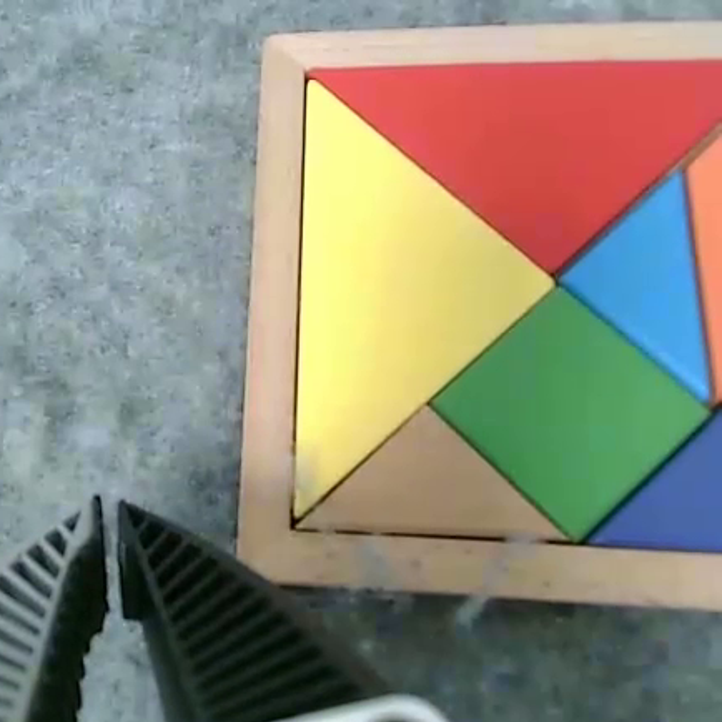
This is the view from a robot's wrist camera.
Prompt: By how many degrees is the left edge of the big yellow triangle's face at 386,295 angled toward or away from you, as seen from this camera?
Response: Toward by 7 degrees

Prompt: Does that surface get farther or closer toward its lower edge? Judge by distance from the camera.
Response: Closer

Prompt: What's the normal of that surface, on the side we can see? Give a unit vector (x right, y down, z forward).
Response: [0.09, -0.33, -0.94]

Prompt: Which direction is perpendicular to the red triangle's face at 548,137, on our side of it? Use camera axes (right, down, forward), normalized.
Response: [0.11, -0.35, -0.93]

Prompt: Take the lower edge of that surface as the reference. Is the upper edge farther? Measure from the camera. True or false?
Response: True

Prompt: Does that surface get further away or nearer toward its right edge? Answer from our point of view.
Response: Further away

